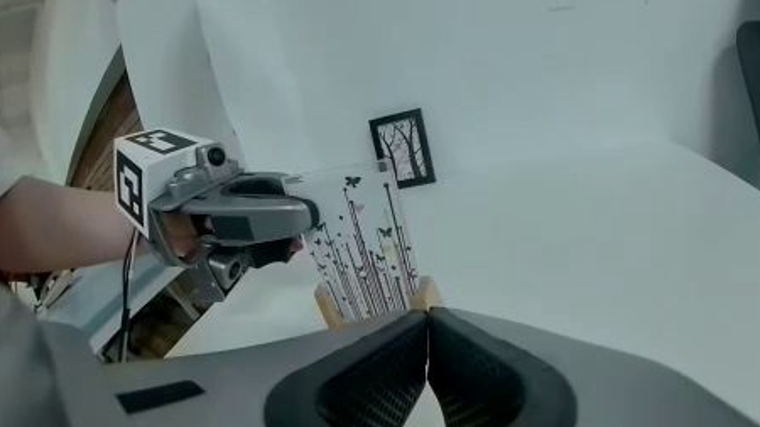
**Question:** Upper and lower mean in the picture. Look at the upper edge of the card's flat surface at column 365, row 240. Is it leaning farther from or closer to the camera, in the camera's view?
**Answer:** closer

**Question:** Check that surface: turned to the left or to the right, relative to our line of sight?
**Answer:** left

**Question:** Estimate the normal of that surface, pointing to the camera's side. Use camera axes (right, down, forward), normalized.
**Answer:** [-0.36, 0.42, -0.84]

